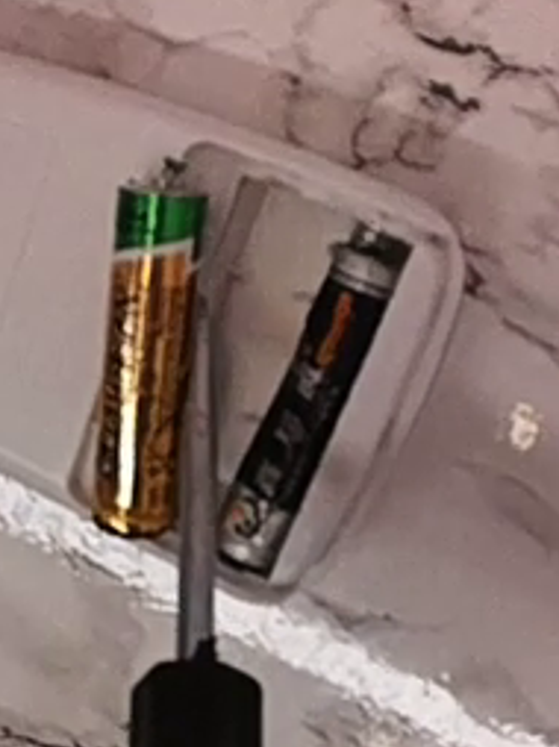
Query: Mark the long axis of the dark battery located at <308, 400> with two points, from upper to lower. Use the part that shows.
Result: <384, 234> and <233, 566>
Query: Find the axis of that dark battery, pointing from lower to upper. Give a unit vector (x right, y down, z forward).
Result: [0.40, -0.90, -0.16]
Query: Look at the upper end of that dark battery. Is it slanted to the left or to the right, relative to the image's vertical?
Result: to the right
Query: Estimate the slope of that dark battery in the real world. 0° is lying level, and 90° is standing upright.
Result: 3°
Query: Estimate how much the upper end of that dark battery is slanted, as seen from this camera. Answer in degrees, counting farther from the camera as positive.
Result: -10
